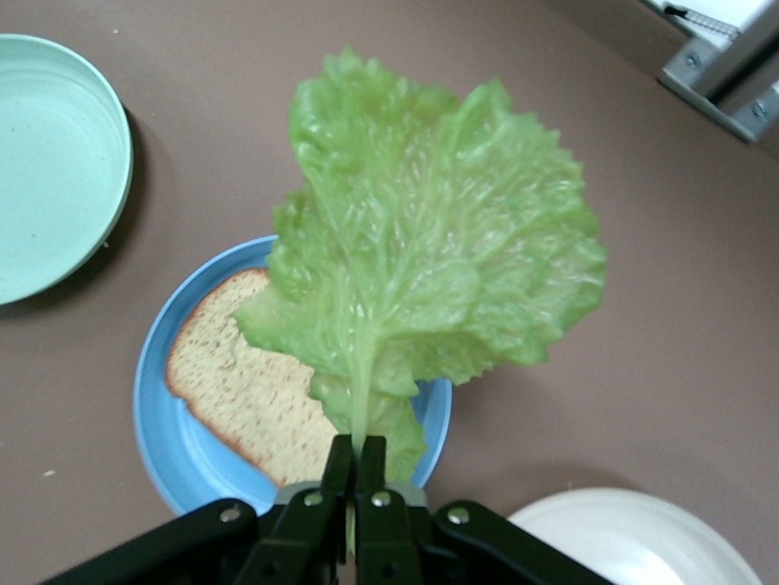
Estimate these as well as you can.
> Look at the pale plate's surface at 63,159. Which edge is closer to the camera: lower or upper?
lower
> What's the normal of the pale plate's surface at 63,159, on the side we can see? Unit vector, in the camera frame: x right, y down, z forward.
[0.00, -0.08, -1.00]
